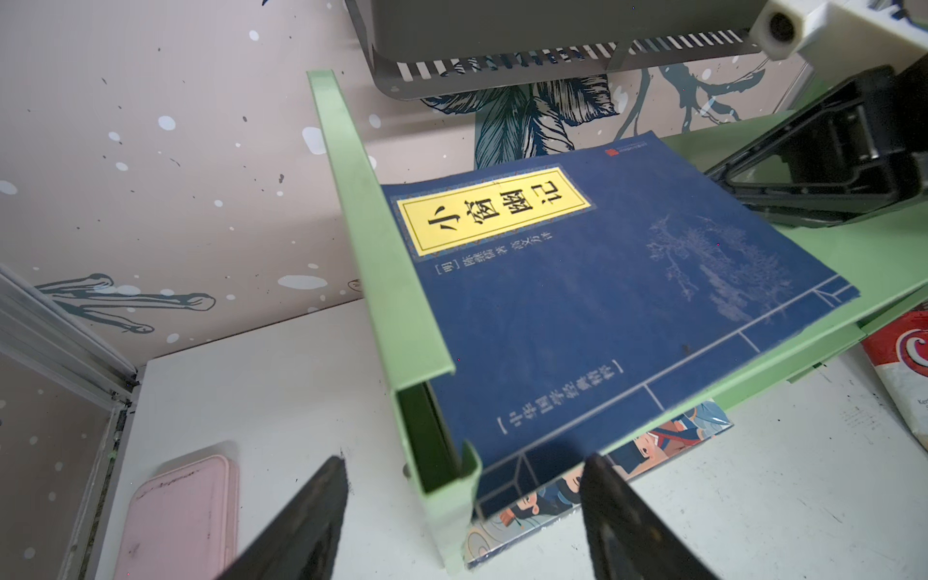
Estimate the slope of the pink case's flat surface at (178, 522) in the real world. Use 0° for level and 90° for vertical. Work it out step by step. Normal (right, down, forward): [0.04, -0.66, -0.75]
Up: [0.03, -0.66, -0.75]
Result: 1°
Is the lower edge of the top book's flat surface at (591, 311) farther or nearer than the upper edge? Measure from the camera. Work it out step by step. Normal (right, down, forward): [0.08, -0.58, -0.81]
Result: Nearer
